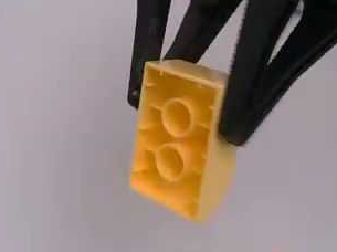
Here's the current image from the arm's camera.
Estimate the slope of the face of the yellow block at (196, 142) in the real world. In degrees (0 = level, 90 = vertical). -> 59 deg.
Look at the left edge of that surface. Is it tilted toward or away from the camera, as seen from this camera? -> Away.
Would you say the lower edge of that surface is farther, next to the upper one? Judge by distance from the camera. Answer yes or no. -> Yes.
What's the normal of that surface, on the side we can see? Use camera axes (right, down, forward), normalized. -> [-0.61, 0.11, -0.79]
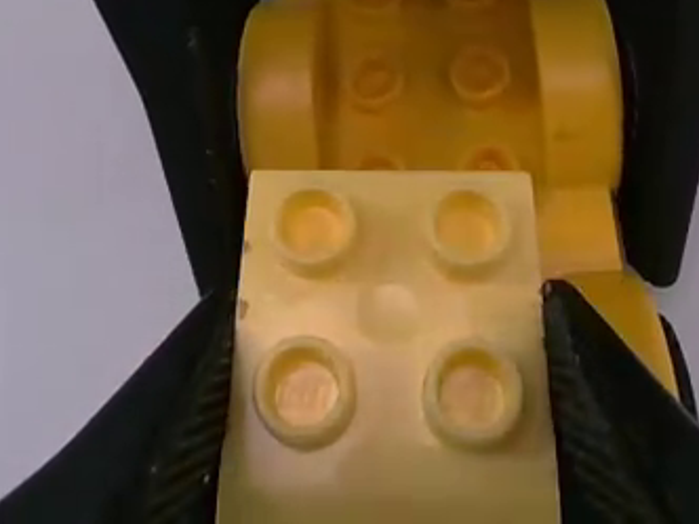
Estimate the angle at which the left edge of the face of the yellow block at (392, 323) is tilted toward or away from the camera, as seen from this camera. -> 0 deg.
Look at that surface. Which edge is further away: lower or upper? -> Upper.
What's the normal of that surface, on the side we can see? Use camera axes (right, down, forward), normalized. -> [-0.05, -0.30, -0.95]
